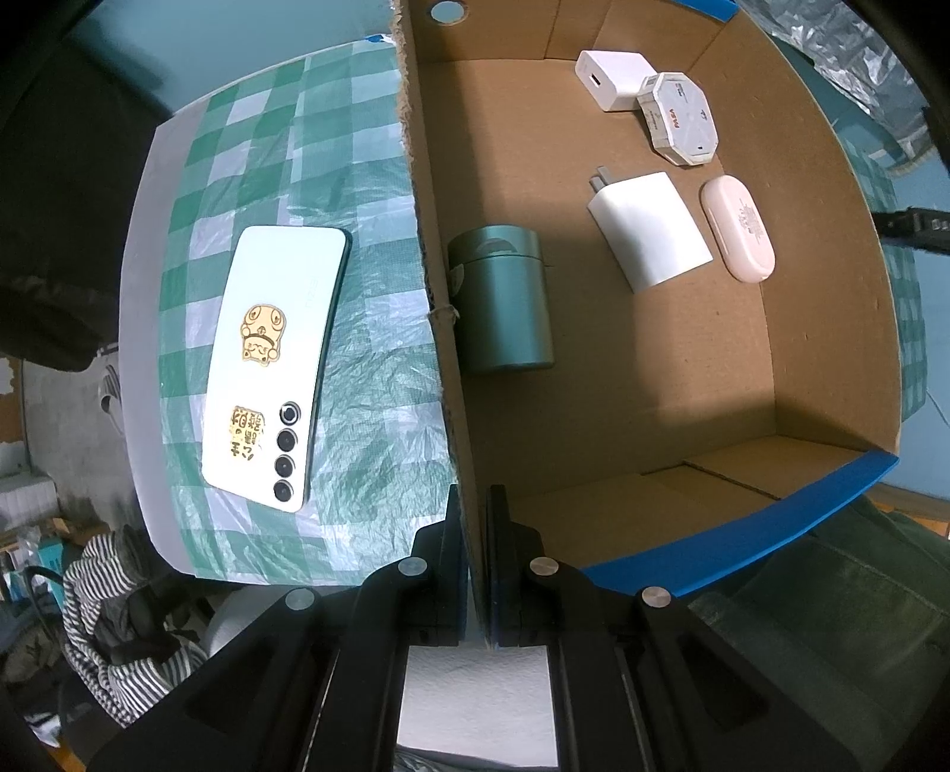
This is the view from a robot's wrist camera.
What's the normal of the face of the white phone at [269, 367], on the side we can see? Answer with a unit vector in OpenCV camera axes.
[0.05, 0.01, -1.00]
